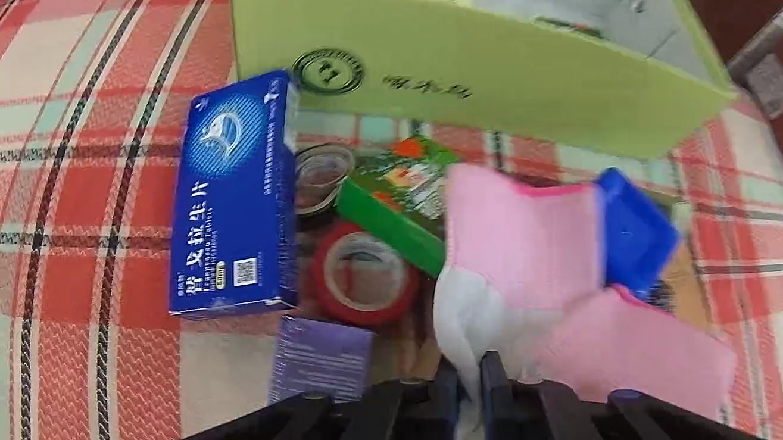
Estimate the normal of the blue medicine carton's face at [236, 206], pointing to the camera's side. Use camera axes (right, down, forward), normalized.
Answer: (-0.19, -0.35, -0.92)
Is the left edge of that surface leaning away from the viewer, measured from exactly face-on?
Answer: Yep
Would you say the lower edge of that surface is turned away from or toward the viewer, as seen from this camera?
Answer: Toward
